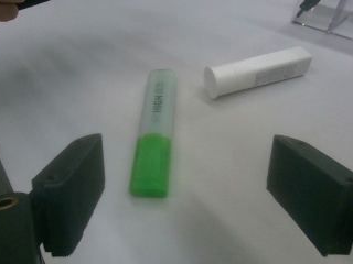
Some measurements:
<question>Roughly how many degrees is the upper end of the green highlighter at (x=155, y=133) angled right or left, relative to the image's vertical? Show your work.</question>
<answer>Ends: upper (x=162, y=68); lower (x=149, y=197)
Result: 6° right.</answer>
